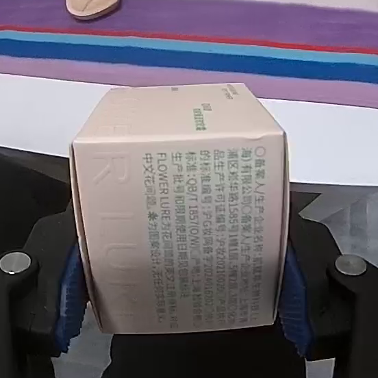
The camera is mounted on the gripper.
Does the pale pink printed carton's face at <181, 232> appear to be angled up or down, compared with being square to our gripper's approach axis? up
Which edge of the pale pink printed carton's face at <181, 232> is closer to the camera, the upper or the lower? upper
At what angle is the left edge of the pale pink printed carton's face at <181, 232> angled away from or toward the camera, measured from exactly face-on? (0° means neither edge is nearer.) toward by 1°
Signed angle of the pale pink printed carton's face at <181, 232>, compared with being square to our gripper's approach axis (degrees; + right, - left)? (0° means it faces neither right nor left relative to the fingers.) 0
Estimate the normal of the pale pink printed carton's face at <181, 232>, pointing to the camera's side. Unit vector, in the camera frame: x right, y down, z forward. (0.04, 0.37, -0.93)
